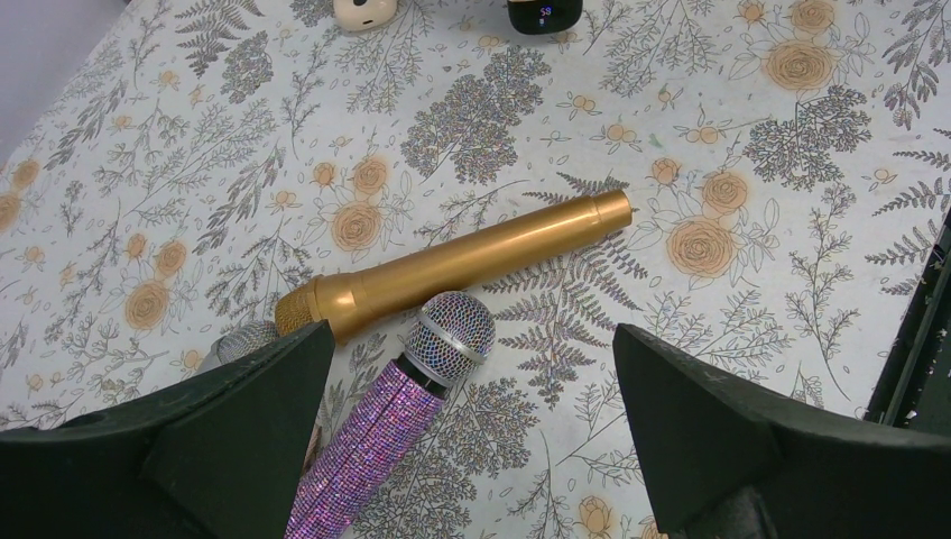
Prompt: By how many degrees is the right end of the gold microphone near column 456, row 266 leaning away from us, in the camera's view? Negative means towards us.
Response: -4

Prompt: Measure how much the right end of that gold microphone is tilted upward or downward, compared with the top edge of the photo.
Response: 20° upward

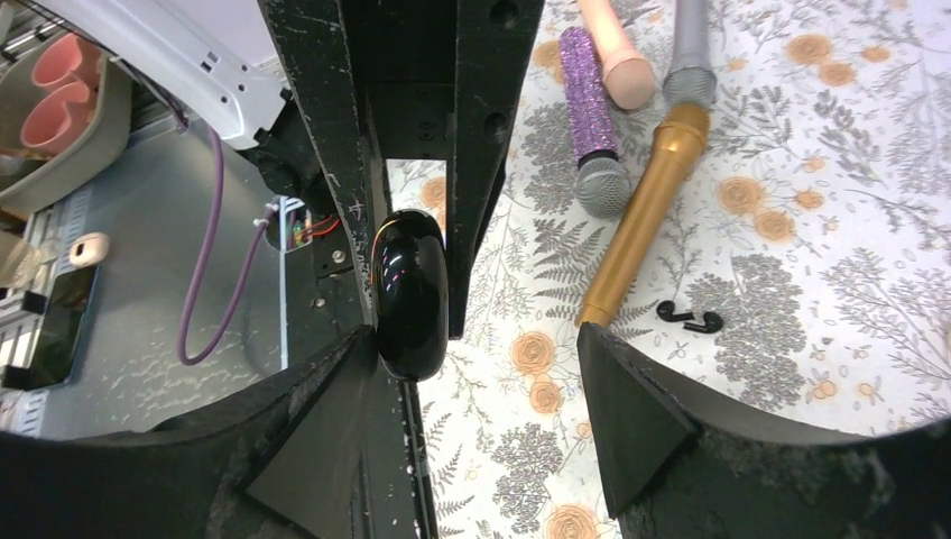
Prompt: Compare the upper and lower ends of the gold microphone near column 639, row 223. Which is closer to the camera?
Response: The lower end

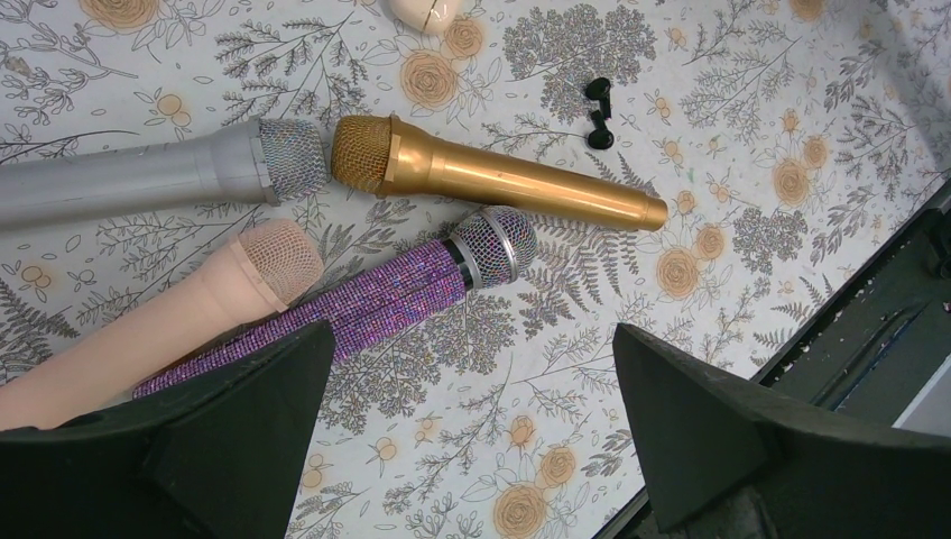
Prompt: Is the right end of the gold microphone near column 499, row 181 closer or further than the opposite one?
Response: Further

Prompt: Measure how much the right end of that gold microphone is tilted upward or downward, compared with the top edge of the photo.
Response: 12° downward

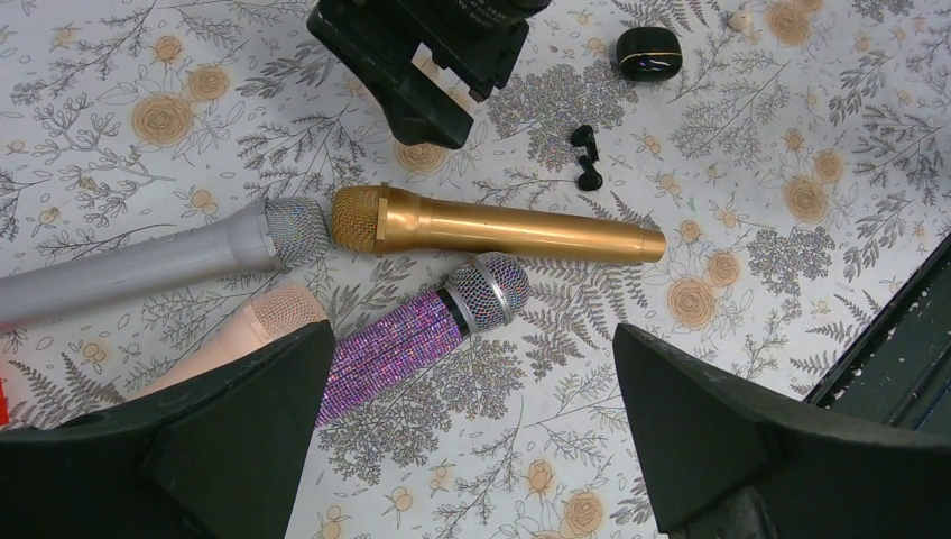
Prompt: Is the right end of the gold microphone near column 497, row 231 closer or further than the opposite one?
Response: Further

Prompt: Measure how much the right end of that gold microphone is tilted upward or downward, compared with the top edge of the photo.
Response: 6° downward

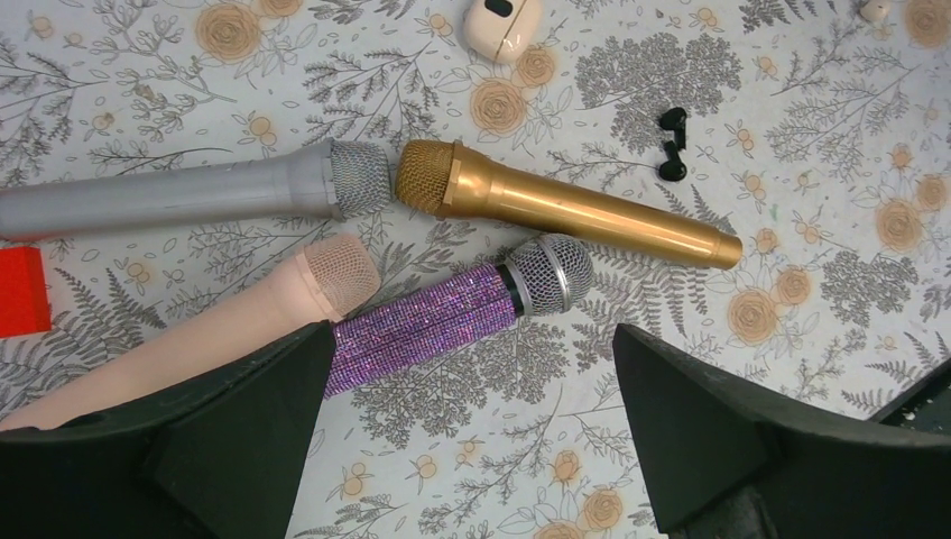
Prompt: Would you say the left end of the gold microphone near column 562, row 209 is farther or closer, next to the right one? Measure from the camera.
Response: Closer

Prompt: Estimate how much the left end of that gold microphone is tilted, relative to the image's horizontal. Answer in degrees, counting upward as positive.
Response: 14

